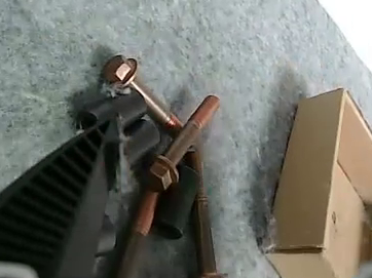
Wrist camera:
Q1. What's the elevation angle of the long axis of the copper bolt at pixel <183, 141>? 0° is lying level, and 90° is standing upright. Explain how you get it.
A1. Ends: upper <215, 96>; lower <150, 188>
Axis, lower to upper (right, down, forward): [0.40, -0.57, 0.72]
Up: [0.78, -0.20, -0.59]
Result: 0 deg

